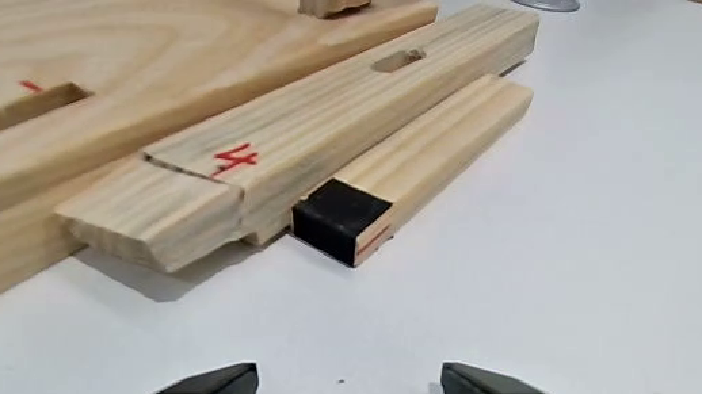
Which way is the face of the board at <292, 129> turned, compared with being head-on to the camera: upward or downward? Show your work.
Normal (right, down, forward): (0.04, -0.84, -0.54)
Result: Up.
